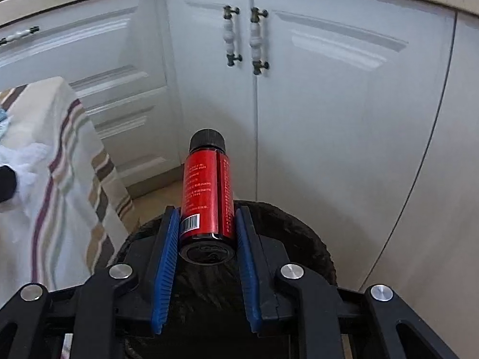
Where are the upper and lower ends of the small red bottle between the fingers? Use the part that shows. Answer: (207, 129) and (208, 265)
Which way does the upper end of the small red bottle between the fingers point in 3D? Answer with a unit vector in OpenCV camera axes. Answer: x=-0.08, y=-0.74, z=0.67
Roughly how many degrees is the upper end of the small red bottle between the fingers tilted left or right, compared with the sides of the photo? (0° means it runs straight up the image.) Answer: 0 degrees
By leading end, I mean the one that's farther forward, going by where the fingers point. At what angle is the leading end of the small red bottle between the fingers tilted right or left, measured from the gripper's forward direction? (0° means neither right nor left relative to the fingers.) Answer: 0 degrees
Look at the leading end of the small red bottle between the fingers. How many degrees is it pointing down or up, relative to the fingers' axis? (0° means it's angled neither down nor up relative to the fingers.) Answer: 26 degrees up
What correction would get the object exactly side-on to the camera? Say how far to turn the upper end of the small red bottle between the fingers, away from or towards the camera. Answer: turn it 41 degrees towards the camera
